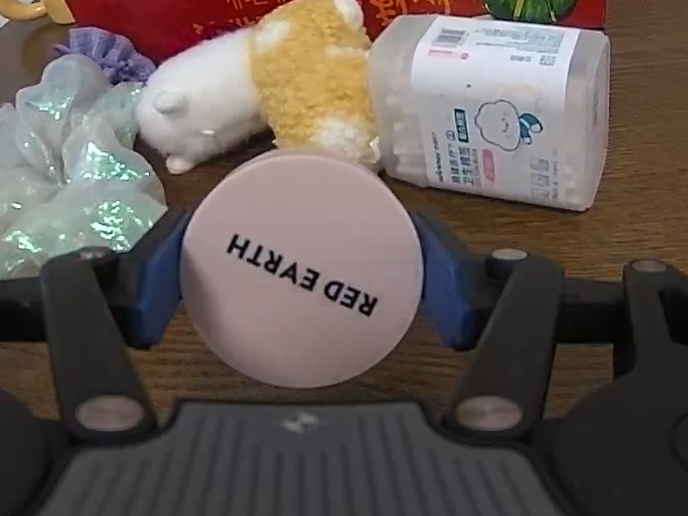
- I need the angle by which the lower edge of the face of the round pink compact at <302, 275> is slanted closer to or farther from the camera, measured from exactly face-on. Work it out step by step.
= Normal (right, down, forward): [-0.06, 0.22, -0.97]
Result: 14° farther
